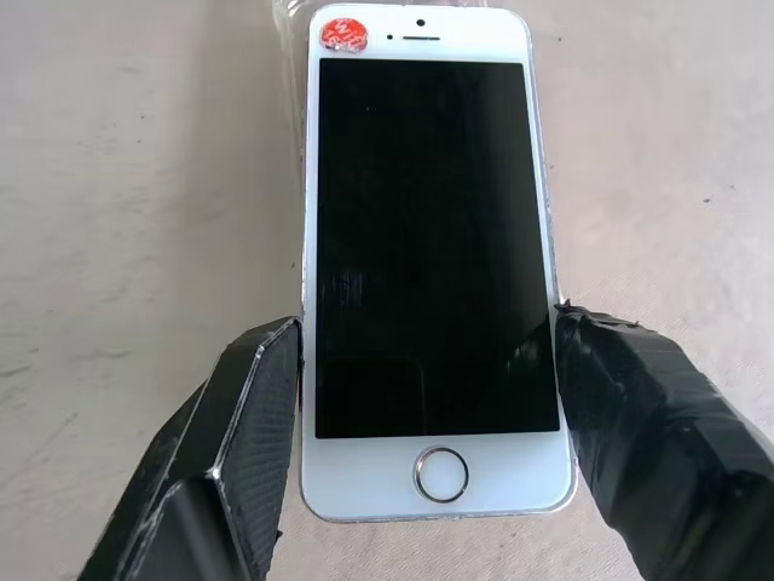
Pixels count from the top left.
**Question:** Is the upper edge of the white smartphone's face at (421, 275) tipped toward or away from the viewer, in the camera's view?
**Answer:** away

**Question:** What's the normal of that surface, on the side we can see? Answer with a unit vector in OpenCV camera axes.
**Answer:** x=0.05, y=-0.25, z=-0.97

